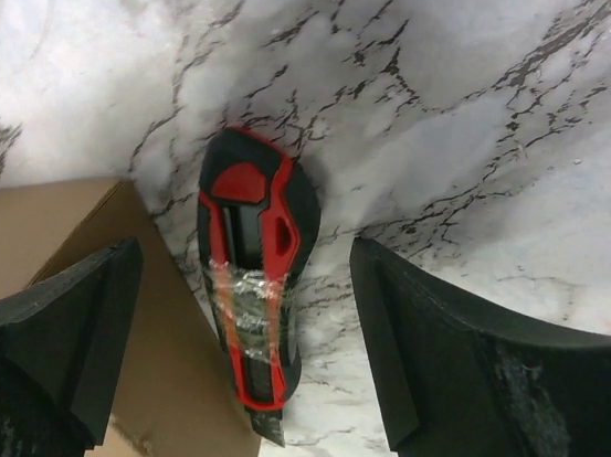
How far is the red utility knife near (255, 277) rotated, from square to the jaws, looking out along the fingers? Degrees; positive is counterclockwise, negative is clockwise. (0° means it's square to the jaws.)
0

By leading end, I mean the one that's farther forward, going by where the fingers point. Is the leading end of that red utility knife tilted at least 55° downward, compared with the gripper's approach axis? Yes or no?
No.

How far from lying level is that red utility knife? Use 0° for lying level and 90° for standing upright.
2°.

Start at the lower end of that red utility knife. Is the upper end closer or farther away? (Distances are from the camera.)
Closer.

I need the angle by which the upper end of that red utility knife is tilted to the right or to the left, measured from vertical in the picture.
To the left by 2°.

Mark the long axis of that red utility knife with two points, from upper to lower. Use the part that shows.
(249, 127) and (262, 445)

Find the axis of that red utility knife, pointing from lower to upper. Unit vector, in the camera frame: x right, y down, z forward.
[0.04, -0.77, -0.63]

